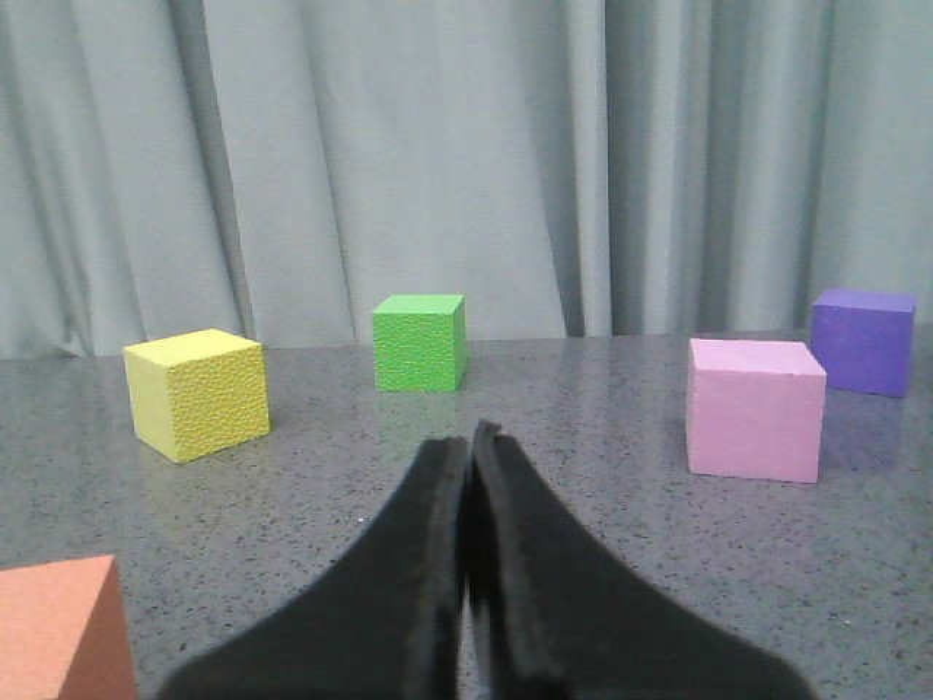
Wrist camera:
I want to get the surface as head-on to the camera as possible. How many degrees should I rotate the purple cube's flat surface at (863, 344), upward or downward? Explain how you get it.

Normal (right, down, forward): [-0.56, 0.25, -0.79]
Result: Turn it 14° upward

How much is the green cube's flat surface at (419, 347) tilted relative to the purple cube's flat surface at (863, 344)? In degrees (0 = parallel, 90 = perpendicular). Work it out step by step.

Normal (right, down, forward): [-0.11, 0.29, -0.95]
Other normal: [-0.56, 0.25, -0.79]
Result: 28°

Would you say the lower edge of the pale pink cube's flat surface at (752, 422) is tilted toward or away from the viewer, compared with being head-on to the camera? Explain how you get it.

Normal (right, down, forward): [-0.26, 0.28, -0.92]
Result: Away from the viewer

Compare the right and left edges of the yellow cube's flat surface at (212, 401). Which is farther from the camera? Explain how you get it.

Normal (right, down, forward): [0.70, 0.18, -0.69]
Result: The right edge

